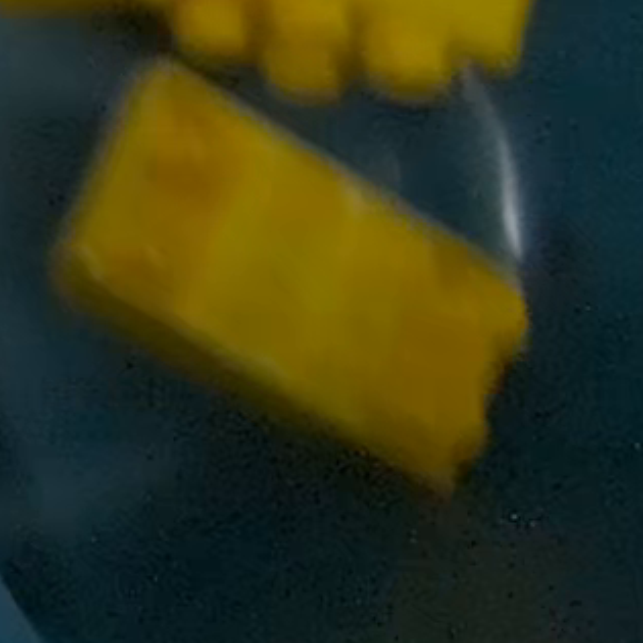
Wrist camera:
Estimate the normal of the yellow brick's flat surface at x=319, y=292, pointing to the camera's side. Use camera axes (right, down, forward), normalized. [0.68, 0.04, -0.74]
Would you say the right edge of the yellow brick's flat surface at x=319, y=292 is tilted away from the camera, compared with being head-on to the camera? Yes.
